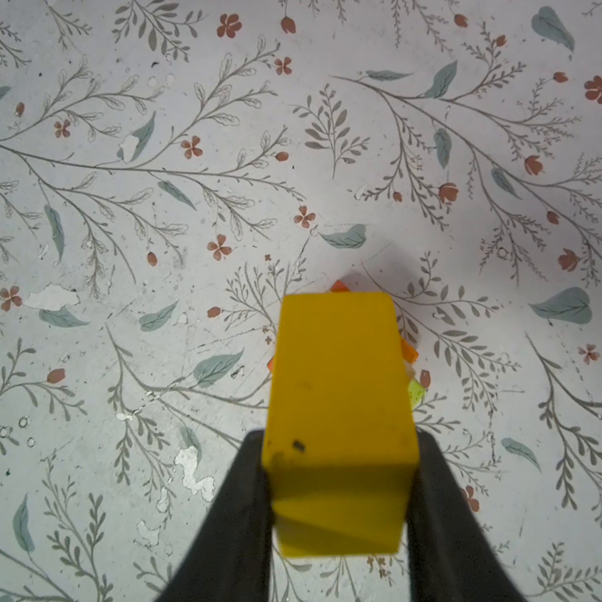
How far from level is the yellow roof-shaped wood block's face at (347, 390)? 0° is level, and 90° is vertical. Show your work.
Normal (right, down, forward): x=-0.08, y=-0.71, z=-0.70
Up: x=-0.14, y=0.04, z=-0.99
Result: 47 deg.
